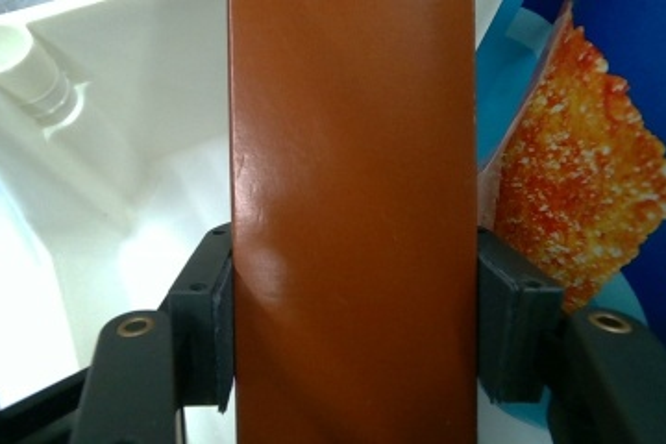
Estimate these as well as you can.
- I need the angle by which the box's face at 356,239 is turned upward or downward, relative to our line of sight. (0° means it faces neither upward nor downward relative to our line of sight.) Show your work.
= Normal (right, down, forward): (0.06, 0.02, -1.00)
Result: 3 degrees down
